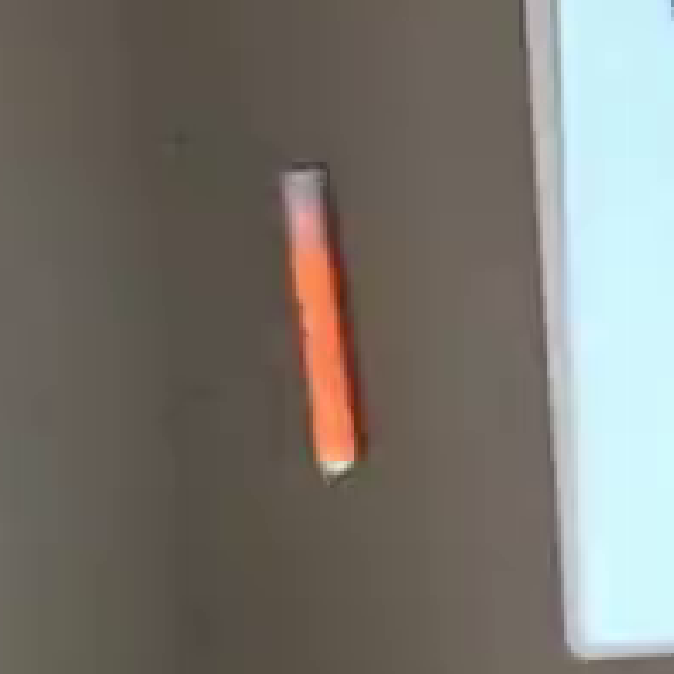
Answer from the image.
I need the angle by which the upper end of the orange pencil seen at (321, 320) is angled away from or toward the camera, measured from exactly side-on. toward the camera by 10 deg
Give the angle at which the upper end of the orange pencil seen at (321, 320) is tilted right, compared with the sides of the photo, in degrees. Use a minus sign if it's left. -7
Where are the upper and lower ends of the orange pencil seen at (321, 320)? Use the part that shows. (301, 166) and (342, 478)
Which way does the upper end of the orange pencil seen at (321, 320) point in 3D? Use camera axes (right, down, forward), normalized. (-0.13, -0.97, -0.18)
